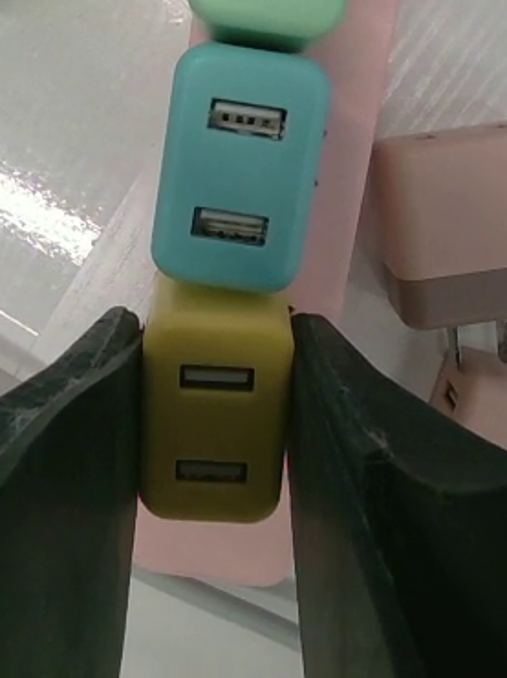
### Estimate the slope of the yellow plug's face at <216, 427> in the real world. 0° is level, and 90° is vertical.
4°

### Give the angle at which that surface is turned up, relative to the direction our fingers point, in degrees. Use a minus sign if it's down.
34

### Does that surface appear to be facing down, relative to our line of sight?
Yep

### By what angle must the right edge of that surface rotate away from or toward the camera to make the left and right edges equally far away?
0°

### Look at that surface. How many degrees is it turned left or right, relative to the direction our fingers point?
Right by 1°

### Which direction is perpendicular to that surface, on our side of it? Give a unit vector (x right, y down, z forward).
x=0.04, y=0.41, z=-0.91

